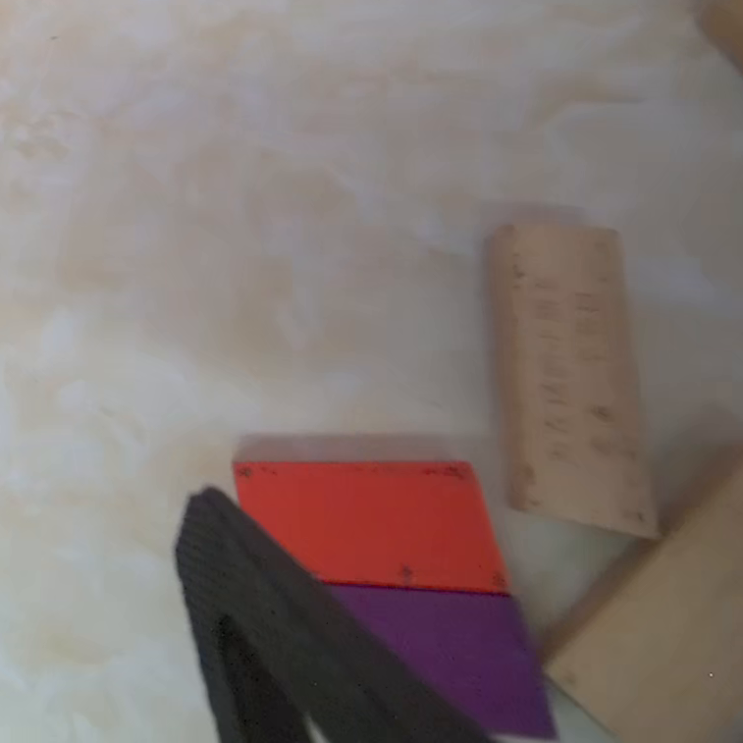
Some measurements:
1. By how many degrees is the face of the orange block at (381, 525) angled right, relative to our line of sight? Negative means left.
9
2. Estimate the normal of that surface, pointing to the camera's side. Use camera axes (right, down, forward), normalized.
x=0.16, y=-0.13, z=-0.98
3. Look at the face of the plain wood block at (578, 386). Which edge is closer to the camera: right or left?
left
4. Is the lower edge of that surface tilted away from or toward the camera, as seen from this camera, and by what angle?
toward by 8°
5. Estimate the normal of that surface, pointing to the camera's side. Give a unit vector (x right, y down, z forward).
x=0.15, y=-0.12, z=-0.98
